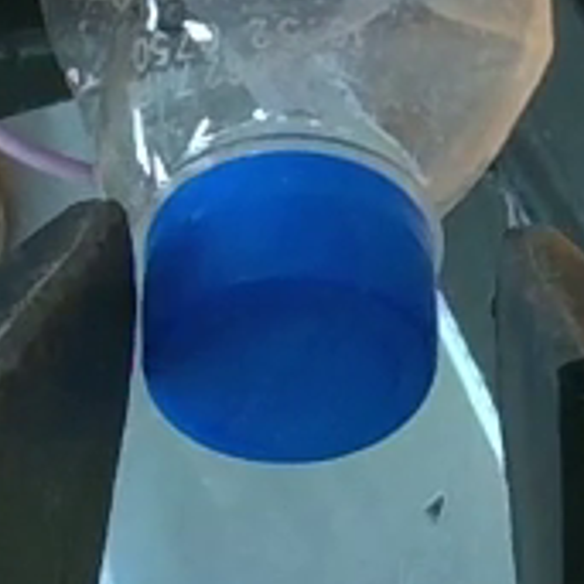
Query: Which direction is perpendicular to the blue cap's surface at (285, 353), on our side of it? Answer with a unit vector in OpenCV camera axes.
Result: [-0.02, 0.62, -0.78]
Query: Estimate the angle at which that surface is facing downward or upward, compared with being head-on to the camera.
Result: downward by 41 deg
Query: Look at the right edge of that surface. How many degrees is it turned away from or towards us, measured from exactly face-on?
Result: towards us by 2 deg
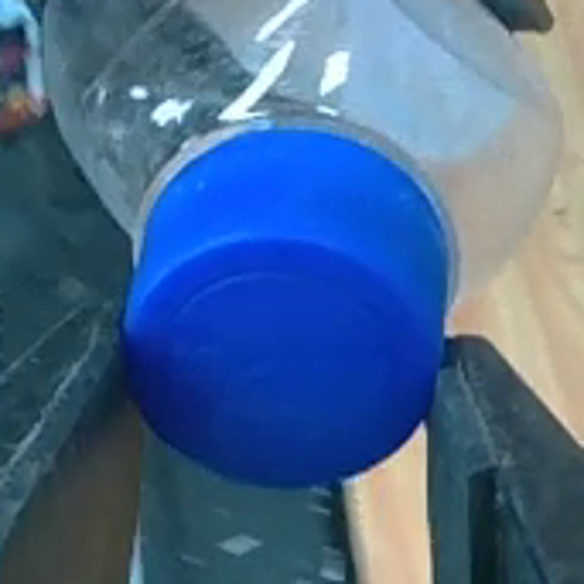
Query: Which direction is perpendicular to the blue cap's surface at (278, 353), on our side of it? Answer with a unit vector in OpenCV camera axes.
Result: [-0.09, 0.44, -0.89]
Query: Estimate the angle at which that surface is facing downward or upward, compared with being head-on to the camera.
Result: downward by 29 deg
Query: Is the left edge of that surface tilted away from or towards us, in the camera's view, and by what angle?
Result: away from us by 6 deg
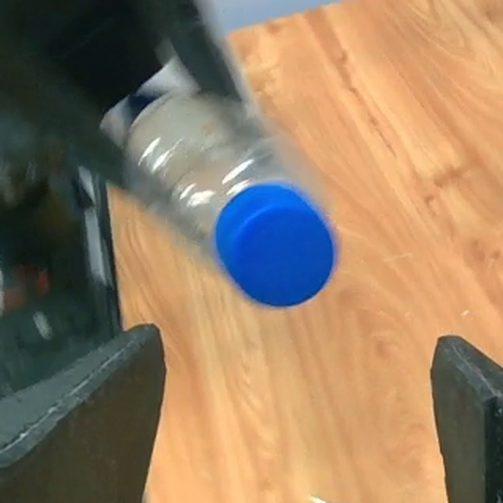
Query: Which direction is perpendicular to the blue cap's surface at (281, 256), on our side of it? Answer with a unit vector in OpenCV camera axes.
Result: [0.12, 0.21, -0.97]
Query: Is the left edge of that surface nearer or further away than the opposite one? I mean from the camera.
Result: nearer
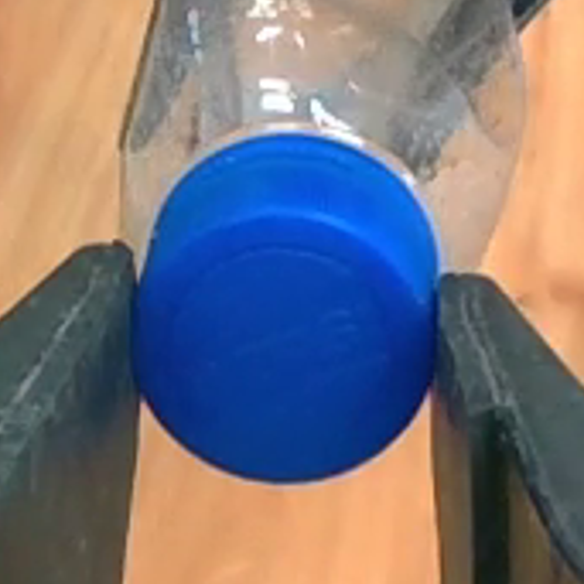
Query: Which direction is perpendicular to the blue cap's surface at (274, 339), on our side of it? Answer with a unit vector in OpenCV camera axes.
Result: [-0.09, 0.31, -0.94]
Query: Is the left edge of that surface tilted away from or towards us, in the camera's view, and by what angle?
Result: away from us by 6 deg
